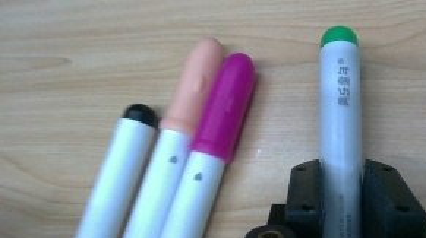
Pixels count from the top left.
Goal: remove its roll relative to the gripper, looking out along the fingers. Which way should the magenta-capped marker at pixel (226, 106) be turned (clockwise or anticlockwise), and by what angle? Turn it anticlockwise by 16°
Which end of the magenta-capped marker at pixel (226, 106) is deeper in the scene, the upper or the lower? The upper end
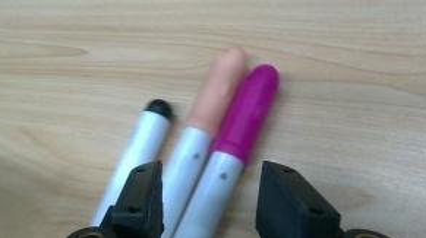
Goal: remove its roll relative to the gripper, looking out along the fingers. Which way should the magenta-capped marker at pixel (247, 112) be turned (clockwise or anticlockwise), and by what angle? Turn it anticlockwise by 28°
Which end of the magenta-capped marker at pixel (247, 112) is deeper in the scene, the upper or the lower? The upper end
